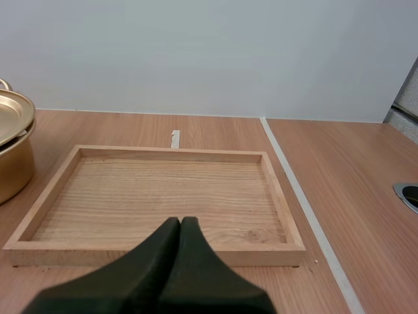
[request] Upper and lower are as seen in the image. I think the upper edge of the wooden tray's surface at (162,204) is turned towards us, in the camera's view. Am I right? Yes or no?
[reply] no
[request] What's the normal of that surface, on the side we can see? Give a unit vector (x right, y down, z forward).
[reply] [0.07, -0.81, -0.58]
